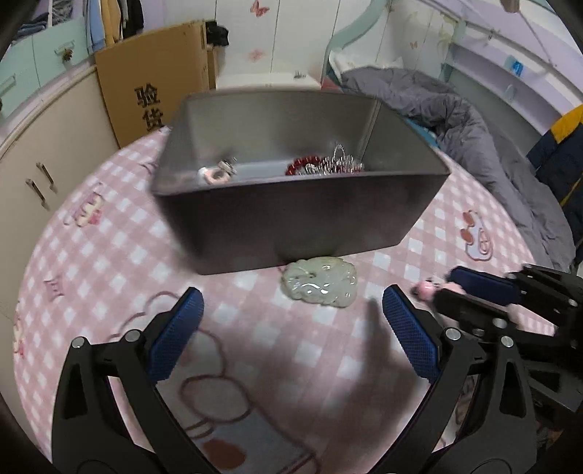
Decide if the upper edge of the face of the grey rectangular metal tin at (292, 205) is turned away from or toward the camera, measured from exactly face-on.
toward
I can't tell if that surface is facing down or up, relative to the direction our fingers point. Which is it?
down
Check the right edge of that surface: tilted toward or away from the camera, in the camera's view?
away
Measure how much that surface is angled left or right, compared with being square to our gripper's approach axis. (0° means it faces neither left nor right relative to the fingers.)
15 degrees right
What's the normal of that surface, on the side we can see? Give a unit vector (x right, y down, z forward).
(0.21, 0.82, -0.53)
